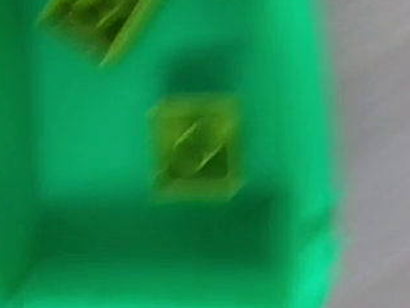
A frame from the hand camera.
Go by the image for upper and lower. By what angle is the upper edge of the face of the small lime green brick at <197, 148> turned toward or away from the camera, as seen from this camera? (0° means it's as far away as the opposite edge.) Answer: 0 degrees.
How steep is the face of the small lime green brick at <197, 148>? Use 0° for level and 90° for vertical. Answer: 2 degrees.
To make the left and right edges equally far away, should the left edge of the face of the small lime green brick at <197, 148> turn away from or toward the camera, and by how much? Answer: Turn it 7 degrees toward the camera.
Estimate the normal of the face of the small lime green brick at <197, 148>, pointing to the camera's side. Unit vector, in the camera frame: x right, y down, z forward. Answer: x=-0.11, y=0.01, z=-0.99
